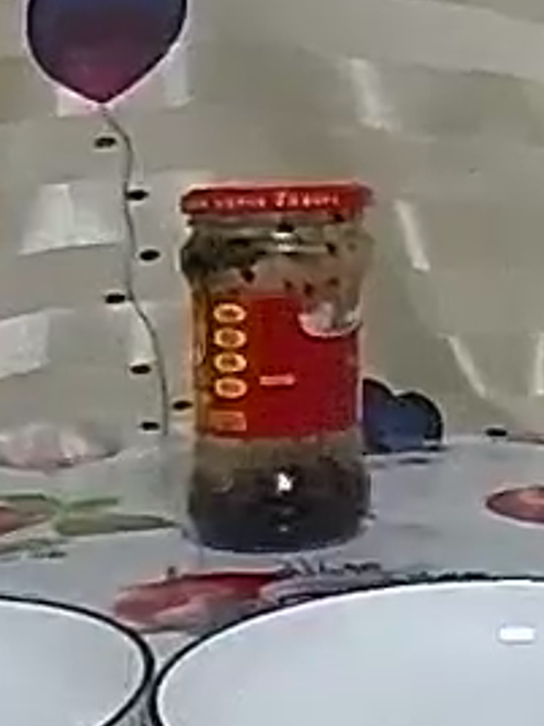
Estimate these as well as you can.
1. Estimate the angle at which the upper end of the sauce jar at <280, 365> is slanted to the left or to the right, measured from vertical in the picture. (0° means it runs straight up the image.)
To the left by 2°
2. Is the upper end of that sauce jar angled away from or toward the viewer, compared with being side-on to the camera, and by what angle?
Toward the viewer by 7°
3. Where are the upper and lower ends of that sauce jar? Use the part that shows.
<275, 182> and <285, 550>
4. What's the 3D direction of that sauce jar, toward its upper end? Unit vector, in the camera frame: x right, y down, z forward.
[-0.04, -0.99, -0.13]
